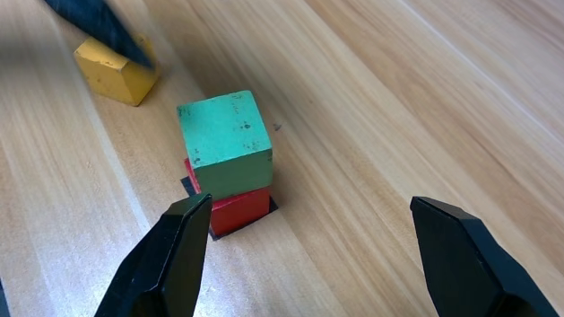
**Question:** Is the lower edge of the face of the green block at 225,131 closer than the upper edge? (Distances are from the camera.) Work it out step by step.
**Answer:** Normal (right, down, forward): [0.04, -0.54, -0.84]
Result: Yes

